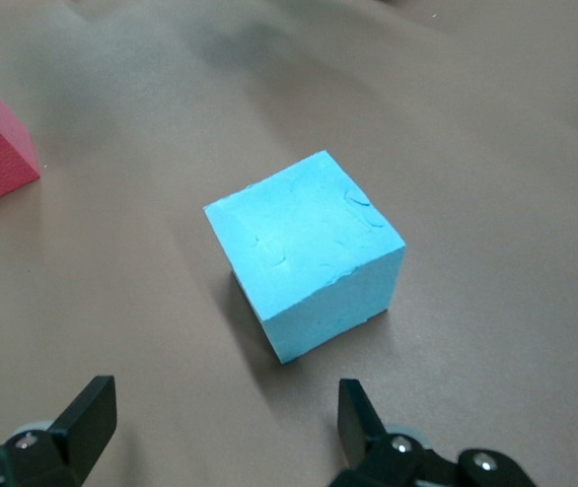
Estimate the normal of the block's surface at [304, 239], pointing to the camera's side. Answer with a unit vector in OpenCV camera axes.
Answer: [-0.10, -0.50, -0.86]
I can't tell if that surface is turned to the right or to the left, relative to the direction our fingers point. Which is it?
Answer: left
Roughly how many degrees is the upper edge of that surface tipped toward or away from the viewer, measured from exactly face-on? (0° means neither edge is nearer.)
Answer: away by 31 degrees
